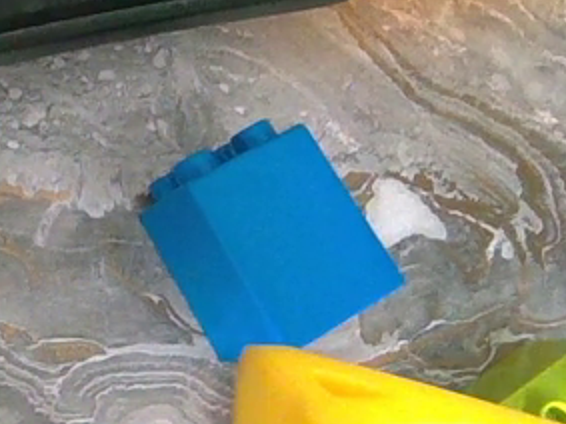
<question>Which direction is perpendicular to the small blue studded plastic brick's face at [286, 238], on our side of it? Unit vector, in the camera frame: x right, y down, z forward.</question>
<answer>x=0.44, y=-0.24, z=-0.87</answer>
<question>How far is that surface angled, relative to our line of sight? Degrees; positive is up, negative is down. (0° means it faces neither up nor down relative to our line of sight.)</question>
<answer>14</answer>
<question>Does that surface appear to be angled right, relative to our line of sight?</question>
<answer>yes</answer>
